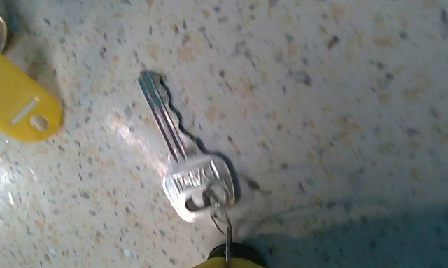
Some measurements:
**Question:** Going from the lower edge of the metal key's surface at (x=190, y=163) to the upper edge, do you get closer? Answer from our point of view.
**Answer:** Yes.

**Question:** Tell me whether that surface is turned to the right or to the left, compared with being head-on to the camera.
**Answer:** To the left.

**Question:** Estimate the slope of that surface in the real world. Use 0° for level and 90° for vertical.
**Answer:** 1 deg.

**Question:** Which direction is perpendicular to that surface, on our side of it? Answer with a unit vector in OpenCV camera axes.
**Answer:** x=-0.25, y=0.12, z=-0.96

